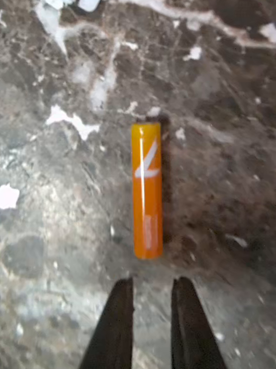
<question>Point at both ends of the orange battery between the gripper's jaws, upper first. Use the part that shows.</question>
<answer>(144, 123) and (149, 258)</answer>
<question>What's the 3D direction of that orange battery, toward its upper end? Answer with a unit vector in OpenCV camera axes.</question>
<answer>[-0.04, -0.96, -0.27]</answer>
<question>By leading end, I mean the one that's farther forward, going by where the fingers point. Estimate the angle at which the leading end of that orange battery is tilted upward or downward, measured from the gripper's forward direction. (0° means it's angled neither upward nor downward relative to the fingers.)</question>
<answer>66° up</answer>
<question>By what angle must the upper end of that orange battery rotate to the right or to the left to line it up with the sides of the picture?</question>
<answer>Turn it 2° right</answer>
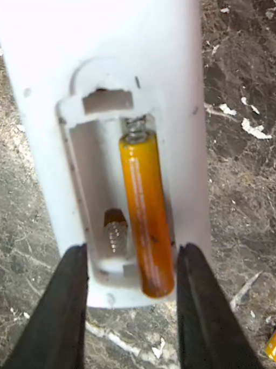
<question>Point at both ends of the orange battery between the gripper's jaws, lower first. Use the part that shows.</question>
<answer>(161, 297) and (135, 124)</answer>
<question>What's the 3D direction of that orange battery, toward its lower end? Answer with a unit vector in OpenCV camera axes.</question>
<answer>[0.15, 0.84, 0.52]</answer>
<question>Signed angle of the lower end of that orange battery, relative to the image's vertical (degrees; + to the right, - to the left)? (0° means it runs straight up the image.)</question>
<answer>9</answer>
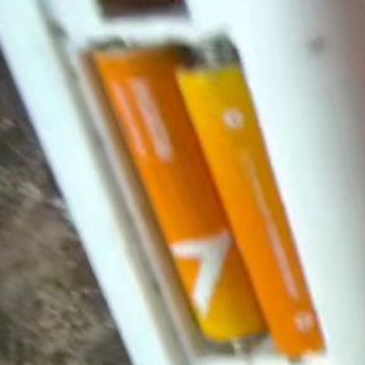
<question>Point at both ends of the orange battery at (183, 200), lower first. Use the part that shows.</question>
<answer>(239, 342) and (120, 43)</answer>
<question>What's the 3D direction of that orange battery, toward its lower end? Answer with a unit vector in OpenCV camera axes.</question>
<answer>[0.30, 0.91, 0.30]</answer>
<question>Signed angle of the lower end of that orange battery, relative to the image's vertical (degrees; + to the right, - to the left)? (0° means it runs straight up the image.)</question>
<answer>22</answer>
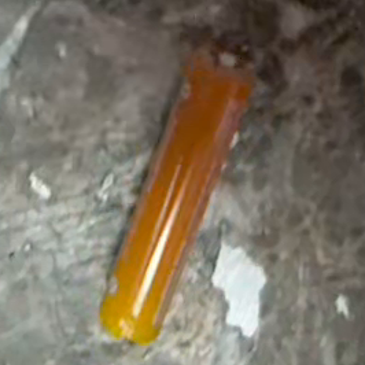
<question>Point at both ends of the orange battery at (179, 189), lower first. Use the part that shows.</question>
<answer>(120, 339) and (233, 54)</answer>
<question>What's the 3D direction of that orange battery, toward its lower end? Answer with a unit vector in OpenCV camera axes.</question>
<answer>[-0.37, 0.85, 0.38]</answer>
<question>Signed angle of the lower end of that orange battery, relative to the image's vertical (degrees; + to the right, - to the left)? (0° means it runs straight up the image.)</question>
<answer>-22</answer>
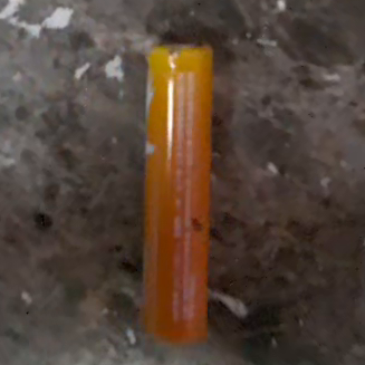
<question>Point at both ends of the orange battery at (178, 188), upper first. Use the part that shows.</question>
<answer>(186, 46) and (170, 342)</answer>
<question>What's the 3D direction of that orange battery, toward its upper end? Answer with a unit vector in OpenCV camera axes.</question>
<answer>[0.06, -0.97, -0.23]</answer>
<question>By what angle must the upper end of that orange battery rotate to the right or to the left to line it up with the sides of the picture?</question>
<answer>Turn it 3° left</answer>
